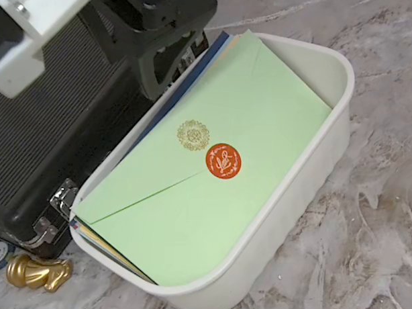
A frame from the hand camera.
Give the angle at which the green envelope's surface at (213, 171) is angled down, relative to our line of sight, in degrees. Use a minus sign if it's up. -24
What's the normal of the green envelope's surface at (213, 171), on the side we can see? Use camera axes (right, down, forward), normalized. x=0.14, y=-0.43, z=-0.89
